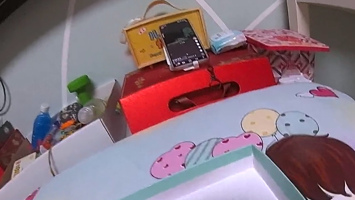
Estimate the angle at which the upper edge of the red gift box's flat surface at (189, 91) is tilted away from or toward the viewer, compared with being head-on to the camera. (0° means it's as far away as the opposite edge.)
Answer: 3 deg away from the viewer.
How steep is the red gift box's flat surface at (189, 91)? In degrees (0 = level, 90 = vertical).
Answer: 69 deg.
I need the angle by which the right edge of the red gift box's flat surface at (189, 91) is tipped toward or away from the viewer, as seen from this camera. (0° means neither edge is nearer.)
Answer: 7 deg away from the viewer.
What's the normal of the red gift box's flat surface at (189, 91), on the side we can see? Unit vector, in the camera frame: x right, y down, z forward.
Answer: (0.07, -0.01, -1.00)
